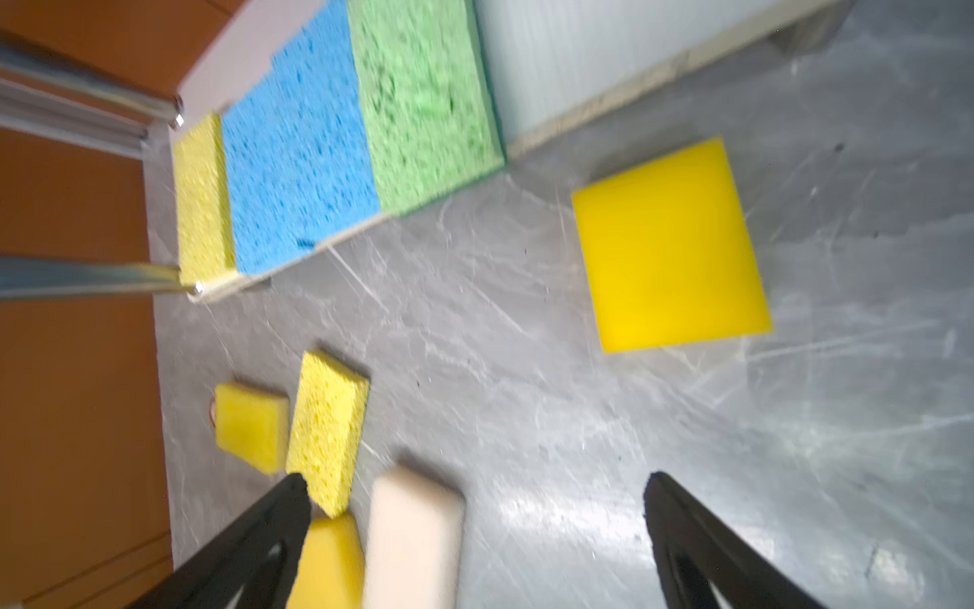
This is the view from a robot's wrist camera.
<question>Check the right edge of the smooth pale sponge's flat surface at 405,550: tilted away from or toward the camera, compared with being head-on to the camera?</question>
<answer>Toward</answer>
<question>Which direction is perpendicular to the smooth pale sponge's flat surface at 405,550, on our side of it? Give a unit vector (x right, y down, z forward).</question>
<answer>(-0.49, 0.04, -0.87)</answer>
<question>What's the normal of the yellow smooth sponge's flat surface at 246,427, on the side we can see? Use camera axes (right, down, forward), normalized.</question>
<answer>(-0.45, 0.03, -0.89)</answer>
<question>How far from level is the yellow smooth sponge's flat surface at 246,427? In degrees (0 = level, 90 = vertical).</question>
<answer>1°</answer>
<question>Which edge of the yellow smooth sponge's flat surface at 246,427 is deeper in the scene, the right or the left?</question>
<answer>Left</answer>
